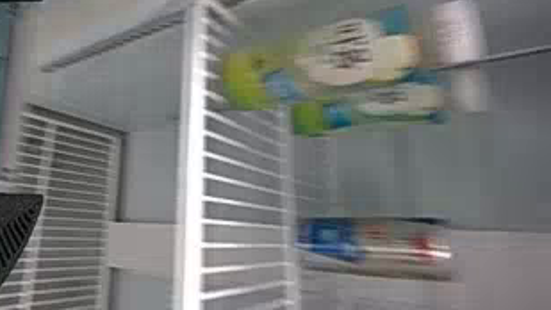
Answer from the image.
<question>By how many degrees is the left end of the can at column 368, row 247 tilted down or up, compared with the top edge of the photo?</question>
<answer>Up by 5°</answer>
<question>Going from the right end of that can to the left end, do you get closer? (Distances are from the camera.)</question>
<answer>No</answer>
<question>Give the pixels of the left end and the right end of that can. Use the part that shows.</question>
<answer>column 296, row 240 and column 452, row 254</answer>
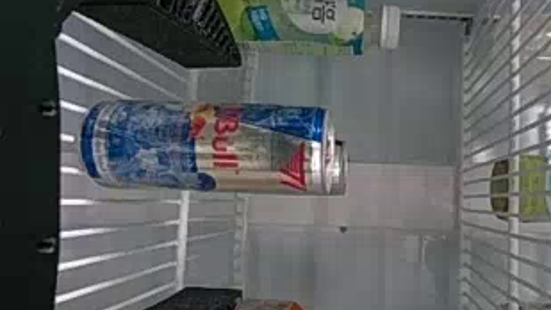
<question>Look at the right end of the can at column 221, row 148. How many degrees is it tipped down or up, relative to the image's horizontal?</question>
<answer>Down by 1°</answer>
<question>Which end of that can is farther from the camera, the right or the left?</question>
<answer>Left</answer>
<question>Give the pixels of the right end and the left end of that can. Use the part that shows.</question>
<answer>column 334, row 150 and column 81, row 145</answer>
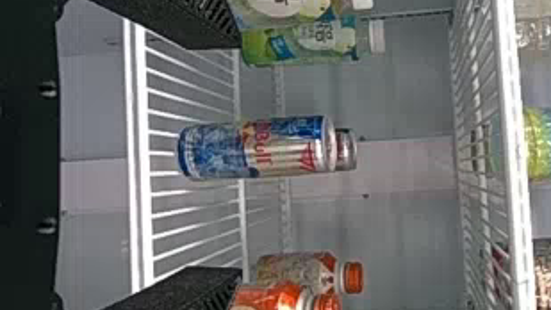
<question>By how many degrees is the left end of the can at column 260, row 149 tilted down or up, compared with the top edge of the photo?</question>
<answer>Down by 5°</answer>
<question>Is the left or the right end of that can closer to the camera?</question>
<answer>Right</answer>
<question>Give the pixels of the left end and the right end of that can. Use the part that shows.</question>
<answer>column 177, row 157 and column 335, row 142</answer>
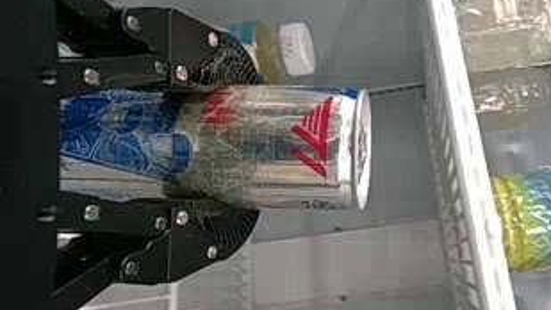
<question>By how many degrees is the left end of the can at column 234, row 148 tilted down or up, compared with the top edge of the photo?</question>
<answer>Up by 2°</answer>
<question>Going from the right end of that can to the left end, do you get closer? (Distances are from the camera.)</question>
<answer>No</answer>
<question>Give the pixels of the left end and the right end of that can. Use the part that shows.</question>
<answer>column 60, row 143 and column 370, row 152</answer>
